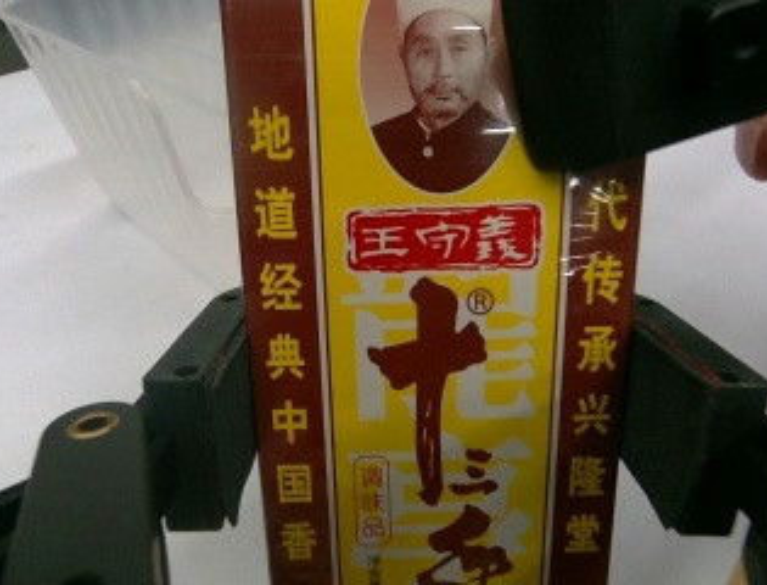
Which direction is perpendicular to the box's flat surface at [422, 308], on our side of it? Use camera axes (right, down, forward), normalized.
x=0.01, y=0.23, z=-0.97
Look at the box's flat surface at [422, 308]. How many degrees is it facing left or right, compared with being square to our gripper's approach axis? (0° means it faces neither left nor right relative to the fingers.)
0 degrees.
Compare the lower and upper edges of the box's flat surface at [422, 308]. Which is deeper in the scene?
Lower.
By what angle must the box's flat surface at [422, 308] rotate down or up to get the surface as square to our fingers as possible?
Turn it down by 4 degrees.
